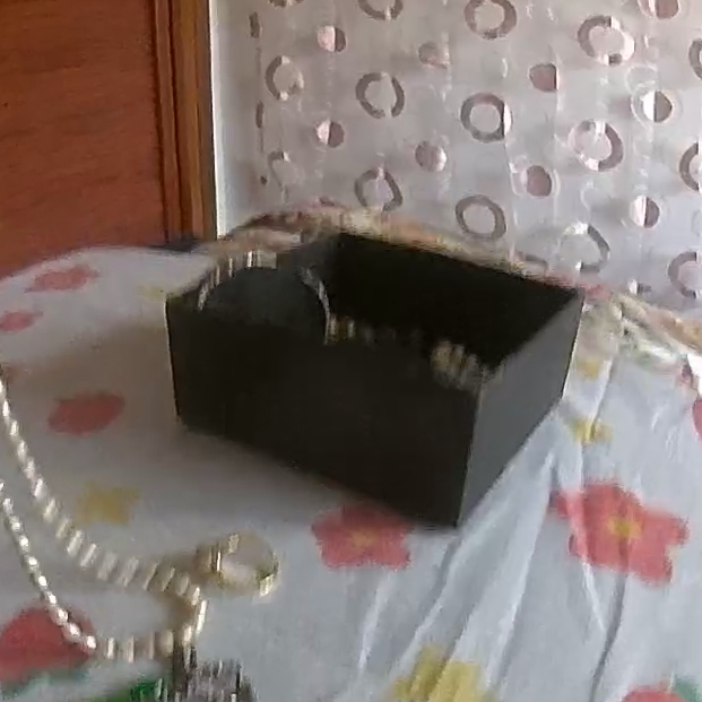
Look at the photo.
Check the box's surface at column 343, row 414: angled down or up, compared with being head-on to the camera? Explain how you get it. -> Normal (right, down, forward): [-0.51, 0.35, -0.79]
Result: Down
